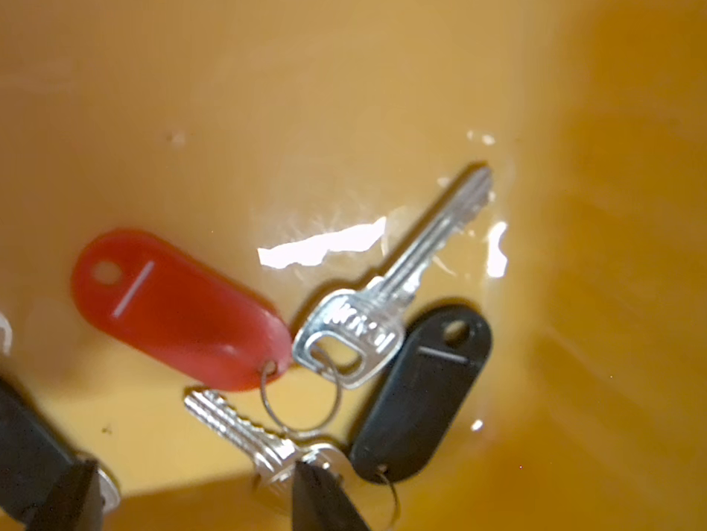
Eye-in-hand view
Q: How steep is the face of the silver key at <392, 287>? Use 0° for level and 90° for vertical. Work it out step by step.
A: Normal (right, down, forward): x=0.36, y=0.48, z=-0.80
Up: x=0.35, y=0.50, z=-0.79
Result: 1°
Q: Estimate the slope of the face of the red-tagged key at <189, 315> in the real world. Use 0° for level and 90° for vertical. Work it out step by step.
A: Normal (right, down, forward): x=0.36, y=0.46, z=-0.81
Up: x=0.35, y=0.50, z=-0.79
Result: 2°
